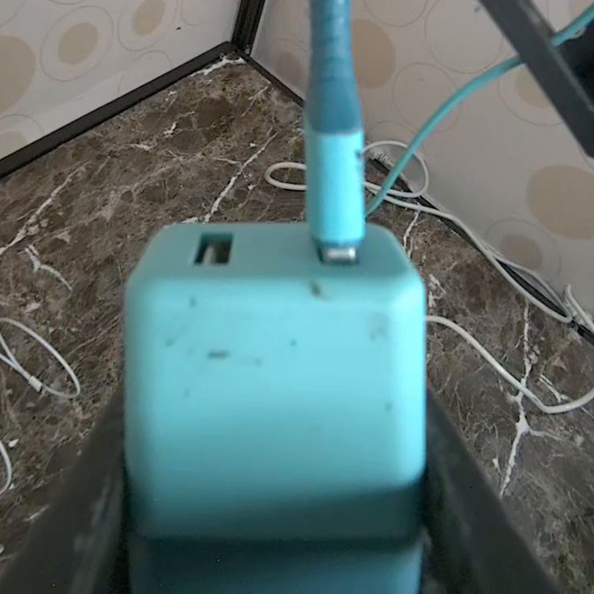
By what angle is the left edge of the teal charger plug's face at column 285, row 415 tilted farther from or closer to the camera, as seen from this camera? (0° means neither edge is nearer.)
2 deg closer to the camera.

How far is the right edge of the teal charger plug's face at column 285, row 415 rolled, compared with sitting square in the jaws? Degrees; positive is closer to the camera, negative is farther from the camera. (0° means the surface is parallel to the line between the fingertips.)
0

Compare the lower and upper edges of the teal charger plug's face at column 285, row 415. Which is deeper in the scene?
The lower edge.

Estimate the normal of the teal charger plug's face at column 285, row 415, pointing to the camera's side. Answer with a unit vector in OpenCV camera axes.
x=0.05, y=0.37, z=-0.93

